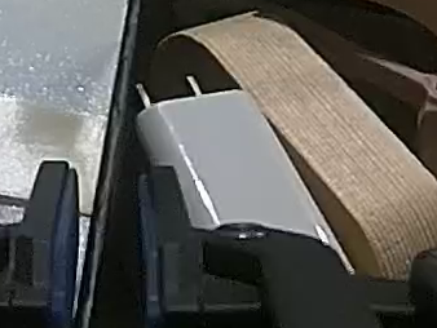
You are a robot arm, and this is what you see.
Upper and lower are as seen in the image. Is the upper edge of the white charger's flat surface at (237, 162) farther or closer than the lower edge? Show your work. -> Normal (right, down, forward): [0.24, -0.66, -0.72]
Result: Farther.
